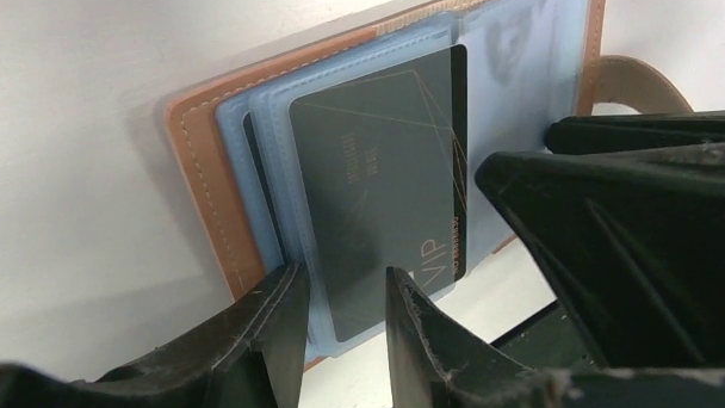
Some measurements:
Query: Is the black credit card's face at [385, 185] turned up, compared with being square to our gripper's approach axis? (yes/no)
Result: Yes.
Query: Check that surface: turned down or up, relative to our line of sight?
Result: Down.
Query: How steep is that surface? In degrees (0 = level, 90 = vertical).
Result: 3°.
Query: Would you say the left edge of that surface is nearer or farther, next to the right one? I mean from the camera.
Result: Nearer.
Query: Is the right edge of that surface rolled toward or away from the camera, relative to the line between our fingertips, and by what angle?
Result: Away by 32°.
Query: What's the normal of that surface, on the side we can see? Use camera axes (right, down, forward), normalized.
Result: (0.52, 0.41, -0.75)
